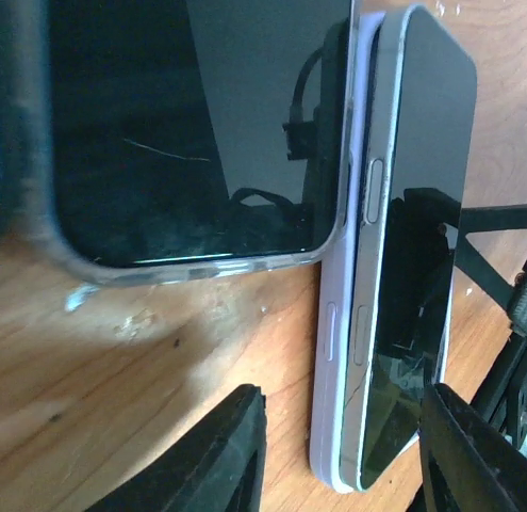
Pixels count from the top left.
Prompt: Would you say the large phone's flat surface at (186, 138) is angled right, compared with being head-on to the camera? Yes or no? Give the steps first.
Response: Normal (right, down, forward): (0.65, 0.13, -0.75)
Result: Yes.

